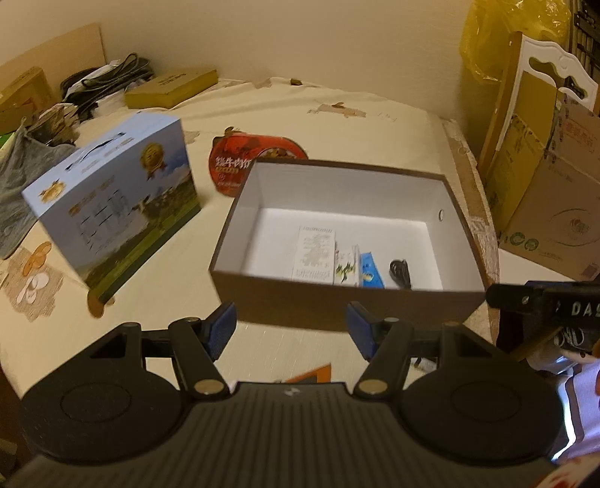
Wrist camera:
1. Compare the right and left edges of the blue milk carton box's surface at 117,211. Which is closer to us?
Left
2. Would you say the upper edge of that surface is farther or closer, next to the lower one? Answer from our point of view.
Closer
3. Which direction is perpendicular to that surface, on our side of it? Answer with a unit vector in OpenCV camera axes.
[0.88, 0.37, -0.31]
